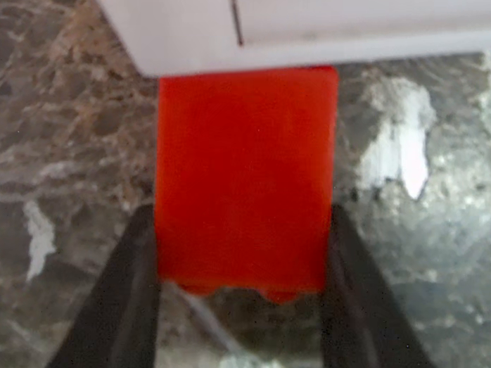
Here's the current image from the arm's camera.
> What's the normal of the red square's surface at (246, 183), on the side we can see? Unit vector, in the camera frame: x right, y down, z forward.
(-0.03, 0.44, -0.90)
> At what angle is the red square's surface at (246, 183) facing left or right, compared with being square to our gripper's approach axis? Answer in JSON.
{"direction": "left", "degrees": 4}
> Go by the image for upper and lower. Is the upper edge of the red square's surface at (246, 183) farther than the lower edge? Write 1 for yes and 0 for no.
0
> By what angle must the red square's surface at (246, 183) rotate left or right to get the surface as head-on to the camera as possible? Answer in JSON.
{"turn": "right", "degrees": 2}
